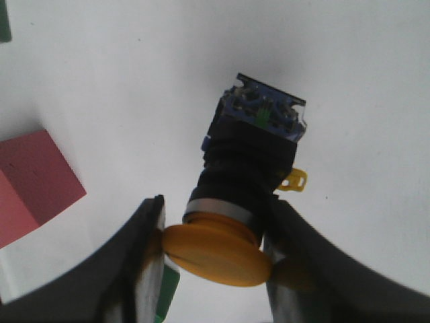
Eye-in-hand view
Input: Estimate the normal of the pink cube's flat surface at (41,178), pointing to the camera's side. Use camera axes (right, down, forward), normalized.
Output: [0.90, -0.37, -0.23]
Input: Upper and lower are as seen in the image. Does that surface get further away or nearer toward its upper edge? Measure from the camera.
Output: Further away.
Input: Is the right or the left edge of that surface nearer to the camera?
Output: Left.
